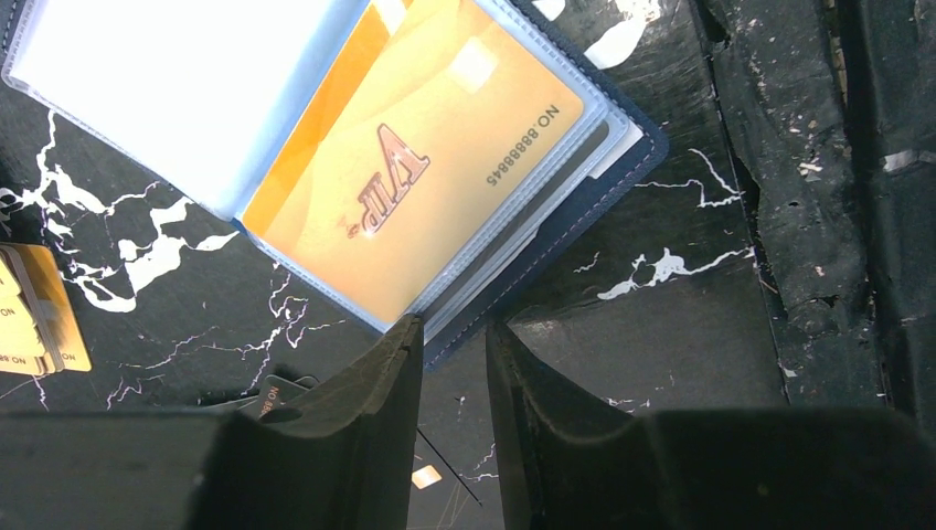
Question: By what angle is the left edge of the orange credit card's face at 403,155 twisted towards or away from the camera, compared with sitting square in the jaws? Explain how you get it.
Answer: Normal (right, down, forward): (-0.08, 0.44, -0.89)
Line between the fingertips: (1.00, 0.00, 0.02)
Result: 6 degrees away from the camera

